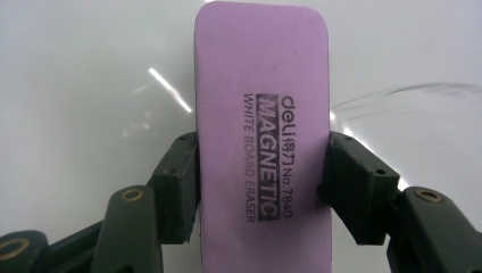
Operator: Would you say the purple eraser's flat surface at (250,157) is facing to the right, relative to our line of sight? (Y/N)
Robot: Y
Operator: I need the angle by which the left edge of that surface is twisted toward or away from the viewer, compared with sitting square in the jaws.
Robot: toward by 7°
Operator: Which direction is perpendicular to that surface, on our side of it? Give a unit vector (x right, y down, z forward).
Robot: x=0.13, y=0.06, z=-0.99
